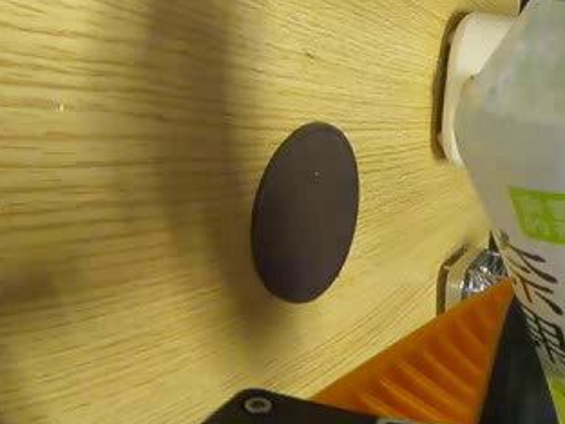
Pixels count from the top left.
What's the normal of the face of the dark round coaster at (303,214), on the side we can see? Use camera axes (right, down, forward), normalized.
(0.82, 0.19, -0.55)
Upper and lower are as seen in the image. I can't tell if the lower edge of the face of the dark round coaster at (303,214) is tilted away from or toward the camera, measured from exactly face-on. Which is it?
Away.
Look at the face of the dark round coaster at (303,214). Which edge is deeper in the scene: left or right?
Right.
